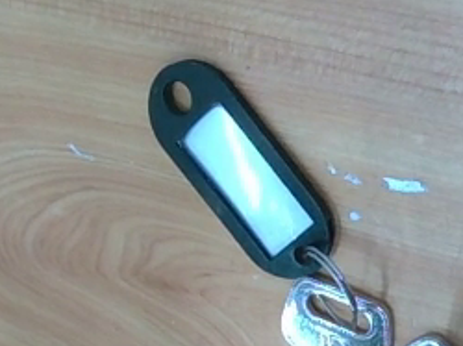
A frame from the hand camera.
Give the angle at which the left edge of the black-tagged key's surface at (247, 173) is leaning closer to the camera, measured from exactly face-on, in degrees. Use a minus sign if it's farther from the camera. -36
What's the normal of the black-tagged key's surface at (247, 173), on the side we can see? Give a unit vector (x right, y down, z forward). x=-0.58, y=0.28, z=-0.77
